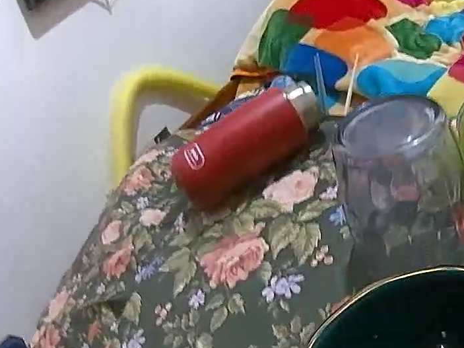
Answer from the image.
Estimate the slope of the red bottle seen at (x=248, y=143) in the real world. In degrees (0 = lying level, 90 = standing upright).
0 degrees.
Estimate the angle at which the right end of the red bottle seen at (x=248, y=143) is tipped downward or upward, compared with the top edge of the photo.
Up by 35 degrees.
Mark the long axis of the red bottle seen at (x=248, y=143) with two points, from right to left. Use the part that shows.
(x=317, y=98) and (x=183, y=193)
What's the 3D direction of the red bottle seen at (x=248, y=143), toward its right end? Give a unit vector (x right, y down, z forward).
[0.81, -0.58, 0.00]
